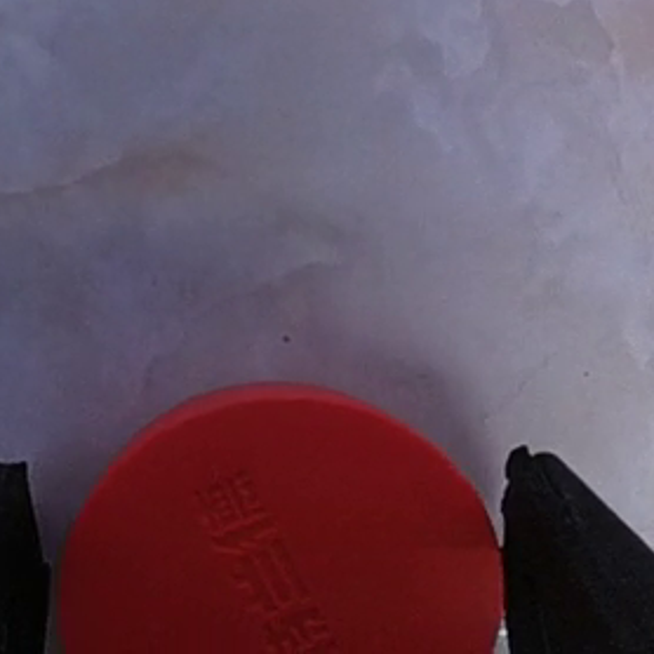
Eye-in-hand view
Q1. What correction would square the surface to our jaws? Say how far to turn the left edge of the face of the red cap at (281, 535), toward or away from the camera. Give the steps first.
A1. Normal (right, down, forward): x=0.11, y=-0.04, z=-0.99
Line between the fingertips: x=1.00, y=-0.03, z=0.07
Result: turn it away from the camera by 2 degrees

